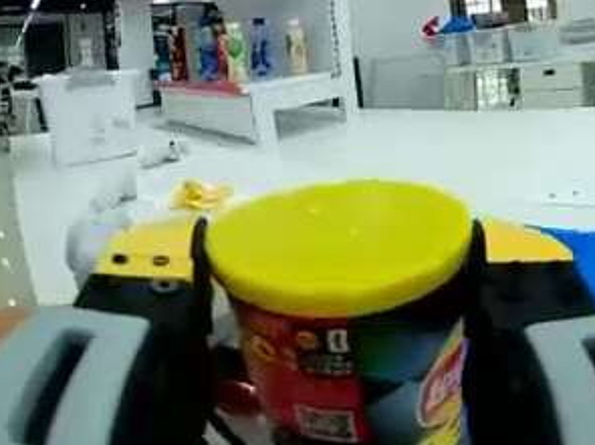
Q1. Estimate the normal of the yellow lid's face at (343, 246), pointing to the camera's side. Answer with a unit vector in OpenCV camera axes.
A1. (-0.05, -0.85, -0.53)

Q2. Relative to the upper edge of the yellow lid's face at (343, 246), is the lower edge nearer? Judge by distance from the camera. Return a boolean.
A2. true

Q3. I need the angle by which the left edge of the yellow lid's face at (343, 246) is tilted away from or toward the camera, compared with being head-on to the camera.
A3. away from the camera by 1°

